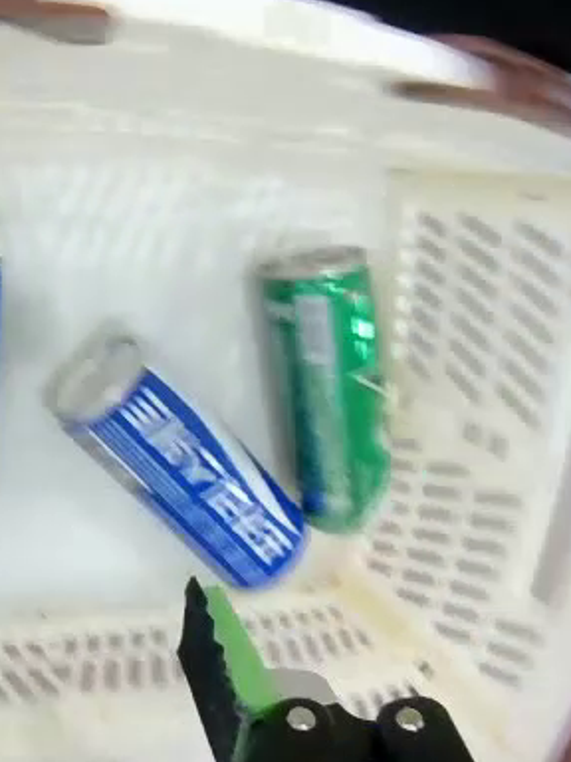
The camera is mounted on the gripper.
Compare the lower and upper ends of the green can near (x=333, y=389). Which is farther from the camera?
Lower
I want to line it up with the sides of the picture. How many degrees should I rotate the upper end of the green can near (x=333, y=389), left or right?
Turn it 7 deg right
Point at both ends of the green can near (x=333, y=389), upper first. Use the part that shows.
(x=310, y=249) and (x=346, y=531)
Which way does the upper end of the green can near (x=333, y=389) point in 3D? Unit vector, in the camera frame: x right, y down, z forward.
[-0.14, -0.93, -0.33]
